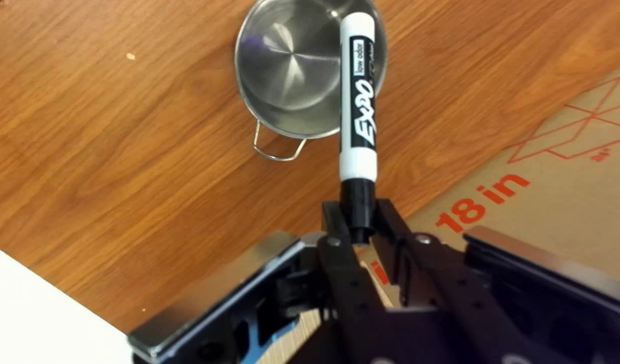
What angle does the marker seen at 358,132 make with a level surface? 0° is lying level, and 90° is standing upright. 41 degrees
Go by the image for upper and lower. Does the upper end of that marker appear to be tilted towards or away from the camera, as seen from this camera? away from the camera
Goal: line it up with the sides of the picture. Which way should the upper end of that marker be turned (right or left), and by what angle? turn it right by 1 degree
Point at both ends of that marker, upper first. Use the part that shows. 357,12 and 359,243
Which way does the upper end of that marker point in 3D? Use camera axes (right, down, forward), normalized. [0.03, -0.95, 0.32]
